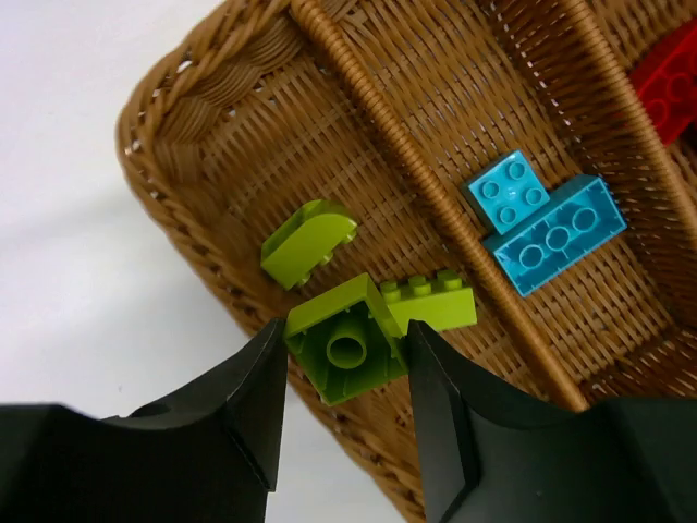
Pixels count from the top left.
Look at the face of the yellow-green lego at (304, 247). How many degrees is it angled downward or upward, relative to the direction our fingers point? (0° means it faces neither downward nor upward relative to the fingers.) upward by 32°
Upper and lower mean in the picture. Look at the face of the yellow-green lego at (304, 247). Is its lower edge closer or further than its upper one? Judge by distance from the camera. further
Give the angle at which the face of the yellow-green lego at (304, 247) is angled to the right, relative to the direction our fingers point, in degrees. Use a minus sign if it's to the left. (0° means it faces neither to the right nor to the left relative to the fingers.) 6
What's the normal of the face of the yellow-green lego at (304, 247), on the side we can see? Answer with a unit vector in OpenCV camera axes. x=0.08, y=0.28, z=-0.96
